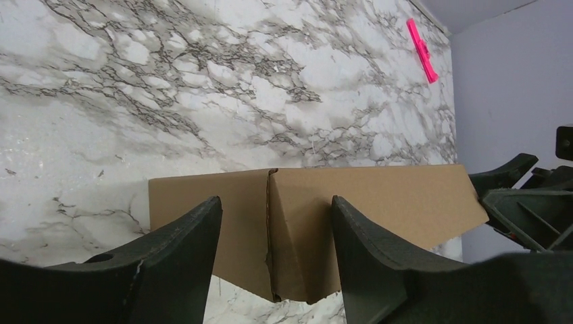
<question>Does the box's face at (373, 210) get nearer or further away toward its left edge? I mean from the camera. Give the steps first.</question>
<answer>Normal (right, down, forward): (0.61, -0.34, -0.72)
Result: nearer</answer>
